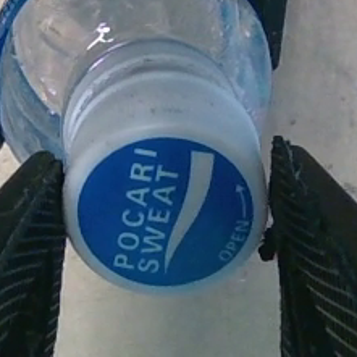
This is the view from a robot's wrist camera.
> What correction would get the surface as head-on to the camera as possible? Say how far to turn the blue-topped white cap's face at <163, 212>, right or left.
Turn it left by 8°
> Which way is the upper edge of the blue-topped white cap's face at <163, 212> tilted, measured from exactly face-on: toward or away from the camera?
Toward the camera
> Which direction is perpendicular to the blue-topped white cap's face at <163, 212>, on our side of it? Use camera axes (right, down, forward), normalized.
x=0.13, y=0.53, z=-0.84
